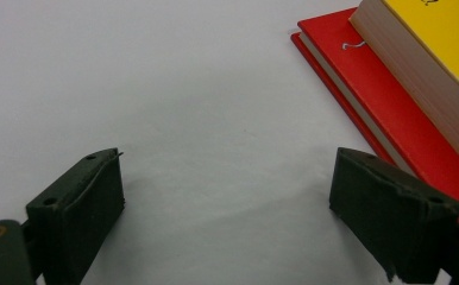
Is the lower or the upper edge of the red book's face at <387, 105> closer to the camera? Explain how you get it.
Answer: Normal (right, down, forward): (0.07, -0.45, -0.89)
Result: Lower
